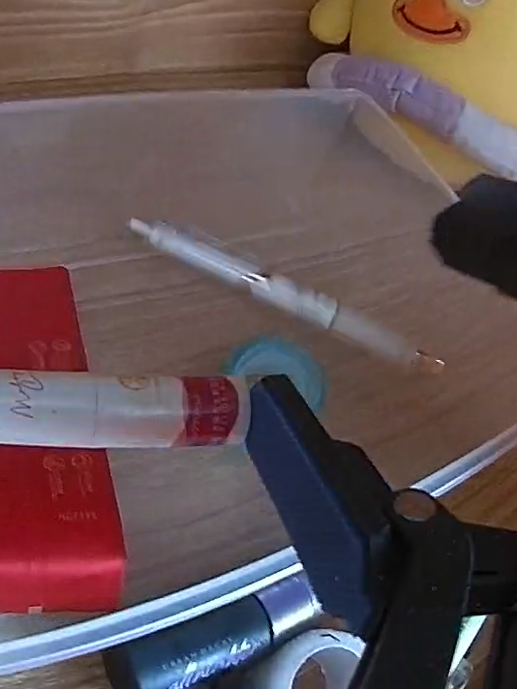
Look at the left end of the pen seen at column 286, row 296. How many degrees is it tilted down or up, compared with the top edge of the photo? 25 degrees up.
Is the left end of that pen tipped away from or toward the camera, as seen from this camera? Toward the camera.
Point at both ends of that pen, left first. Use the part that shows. column 128, row 222 and column 441, row 371
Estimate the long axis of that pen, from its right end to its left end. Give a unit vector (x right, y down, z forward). x=-0.88, y=-0.41, z=-0.23
